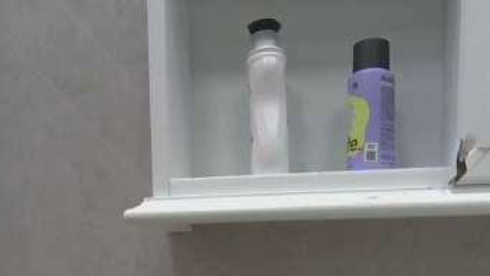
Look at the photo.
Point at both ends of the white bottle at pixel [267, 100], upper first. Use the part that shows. [264, 19] and [269, 173]
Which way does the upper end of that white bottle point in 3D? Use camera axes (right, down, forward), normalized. (-0.04, -0.96, 0.28)
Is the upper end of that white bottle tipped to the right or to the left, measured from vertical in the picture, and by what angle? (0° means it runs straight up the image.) 2° left
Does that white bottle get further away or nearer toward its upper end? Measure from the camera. Further away
